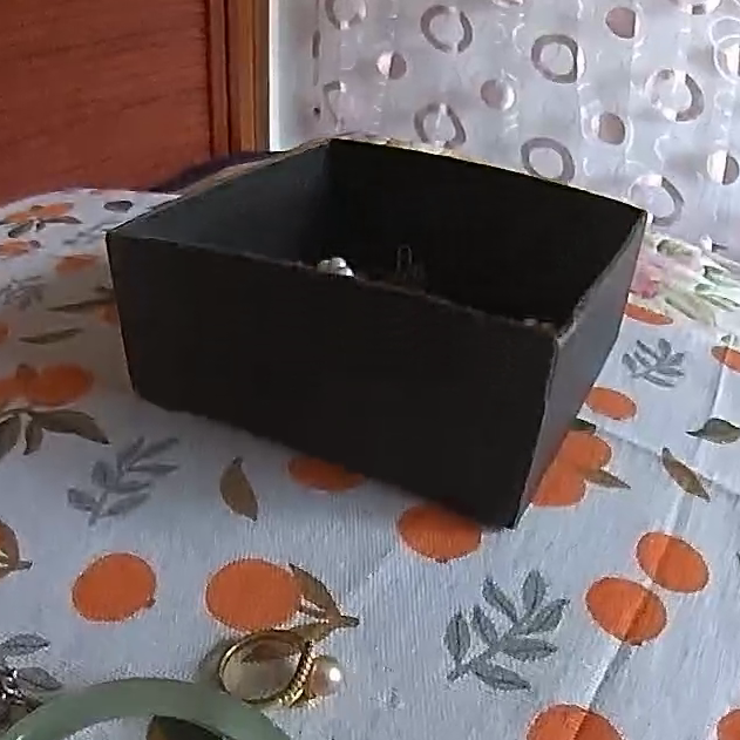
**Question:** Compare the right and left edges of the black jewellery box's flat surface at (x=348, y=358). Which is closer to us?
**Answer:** right

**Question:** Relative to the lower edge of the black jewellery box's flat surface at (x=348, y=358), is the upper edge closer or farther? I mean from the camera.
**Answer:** closer

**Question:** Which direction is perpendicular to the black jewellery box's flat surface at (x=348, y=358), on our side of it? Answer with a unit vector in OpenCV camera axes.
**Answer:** (-0.47, 0.45, -0.76)

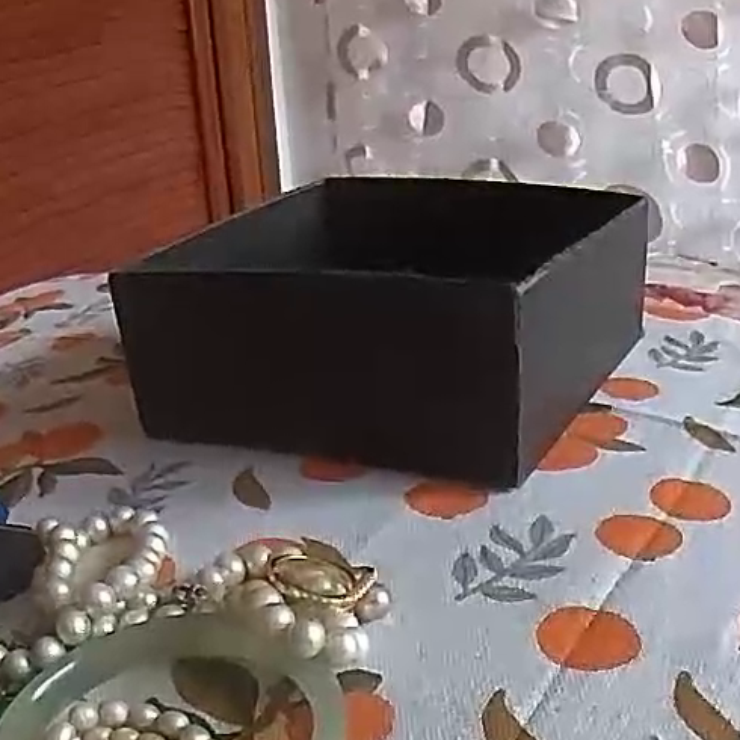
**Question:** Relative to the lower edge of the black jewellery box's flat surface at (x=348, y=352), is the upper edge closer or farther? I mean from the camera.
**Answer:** closer

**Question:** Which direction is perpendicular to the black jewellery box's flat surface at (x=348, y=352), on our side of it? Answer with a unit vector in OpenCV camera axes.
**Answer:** (-0.47, 0.38, -0.80)

